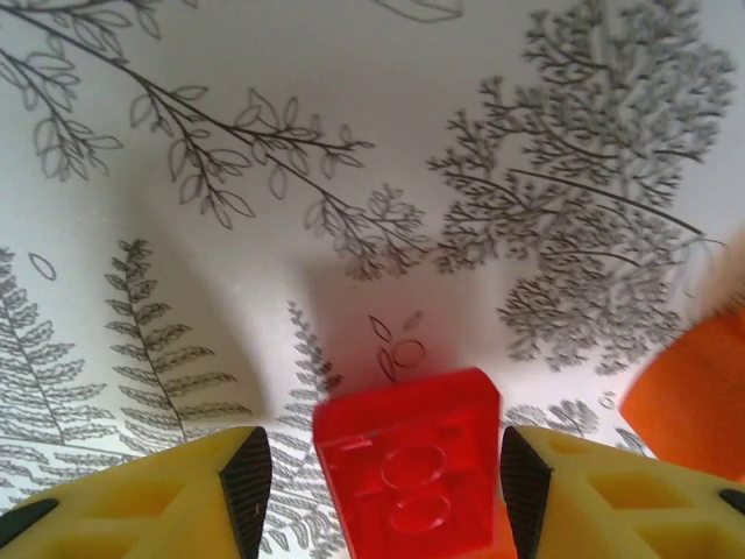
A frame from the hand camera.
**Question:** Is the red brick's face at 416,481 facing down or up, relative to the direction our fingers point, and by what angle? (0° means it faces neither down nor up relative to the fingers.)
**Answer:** 6° down

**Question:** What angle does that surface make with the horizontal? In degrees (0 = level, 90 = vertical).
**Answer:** 0°

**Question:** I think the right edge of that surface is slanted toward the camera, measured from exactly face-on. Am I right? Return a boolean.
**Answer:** false

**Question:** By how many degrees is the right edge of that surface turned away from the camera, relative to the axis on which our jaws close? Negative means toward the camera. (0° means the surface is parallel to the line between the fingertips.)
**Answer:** 11

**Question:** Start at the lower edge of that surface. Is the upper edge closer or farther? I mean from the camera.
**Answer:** closer

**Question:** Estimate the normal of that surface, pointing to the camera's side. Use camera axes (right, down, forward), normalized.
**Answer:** [0.18, 0.51, -0.84]

